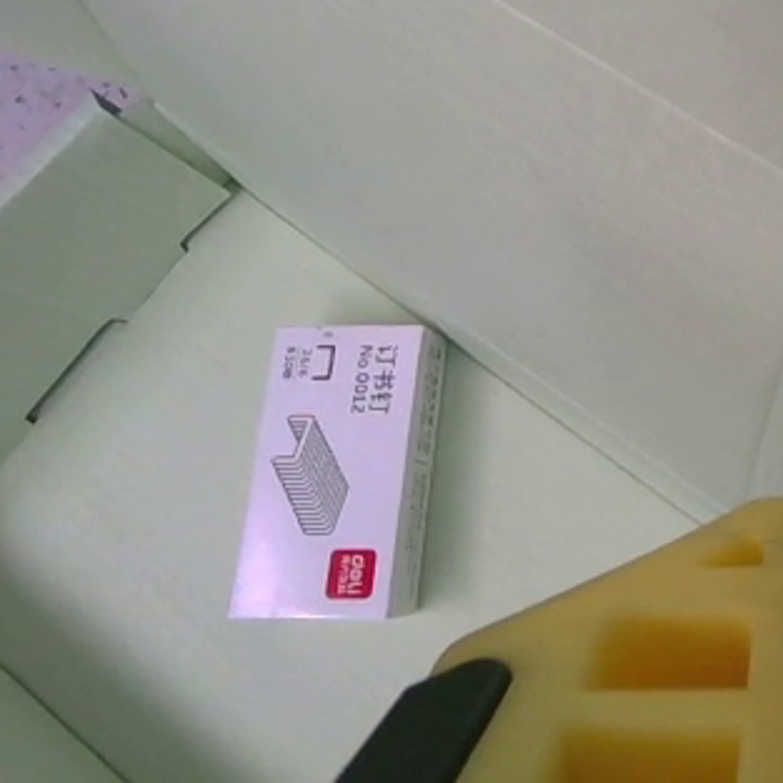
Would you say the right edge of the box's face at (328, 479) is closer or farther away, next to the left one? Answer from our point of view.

closer

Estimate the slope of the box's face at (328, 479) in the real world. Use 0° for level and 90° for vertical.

3°

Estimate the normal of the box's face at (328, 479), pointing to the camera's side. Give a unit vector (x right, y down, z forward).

[-0.39, -0.14, -0.91]

